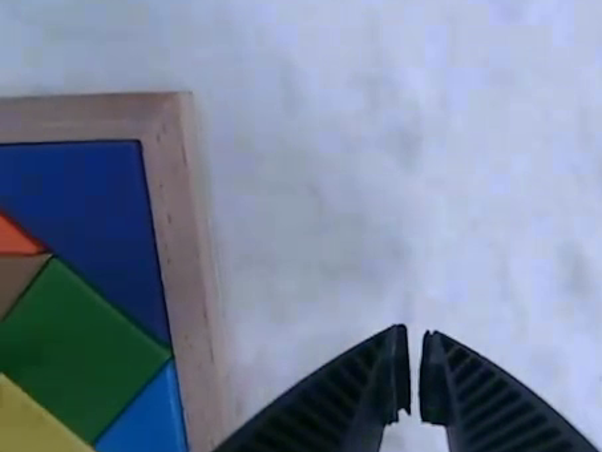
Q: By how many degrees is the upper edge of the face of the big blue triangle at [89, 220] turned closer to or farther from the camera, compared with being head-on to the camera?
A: 13 degrees closer to the camera
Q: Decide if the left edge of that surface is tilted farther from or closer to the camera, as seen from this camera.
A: Farther from the camera
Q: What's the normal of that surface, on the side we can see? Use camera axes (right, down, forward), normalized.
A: (-0.29, 0.19, -0.94)
